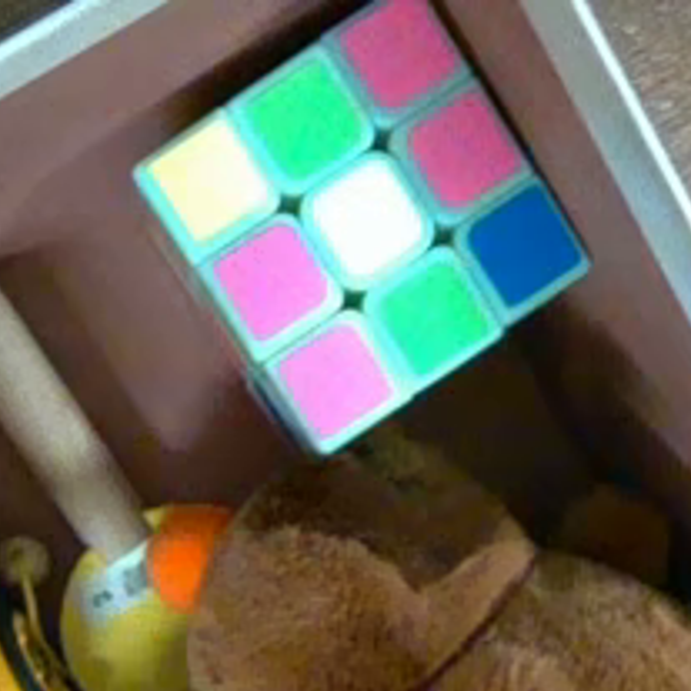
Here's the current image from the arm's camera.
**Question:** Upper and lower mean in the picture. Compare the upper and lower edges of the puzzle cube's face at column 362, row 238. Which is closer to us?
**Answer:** The lower edge

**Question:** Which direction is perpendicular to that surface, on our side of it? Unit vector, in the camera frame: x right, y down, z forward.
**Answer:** (0.07, -0.08, -0.99)

